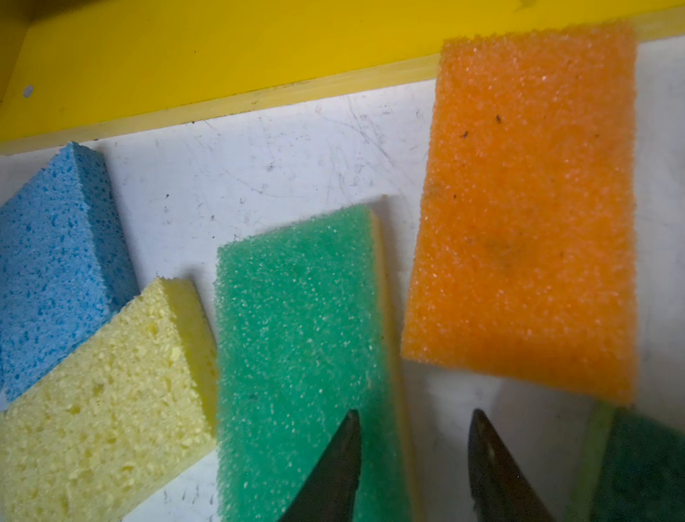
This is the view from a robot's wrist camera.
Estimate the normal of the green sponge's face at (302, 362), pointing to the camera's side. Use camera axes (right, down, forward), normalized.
(-0.47, -0.19, -0.86)
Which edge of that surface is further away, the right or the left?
Left.
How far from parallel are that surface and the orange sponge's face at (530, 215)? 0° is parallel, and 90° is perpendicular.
1°.
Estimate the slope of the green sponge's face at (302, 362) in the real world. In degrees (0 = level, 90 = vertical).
2°.
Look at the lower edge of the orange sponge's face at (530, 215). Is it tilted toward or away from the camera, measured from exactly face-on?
Toward.
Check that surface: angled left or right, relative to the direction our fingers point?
Left.
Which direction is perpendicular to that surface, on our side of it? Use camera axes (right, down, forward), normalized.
(-0.49, -0.20, -0.85)
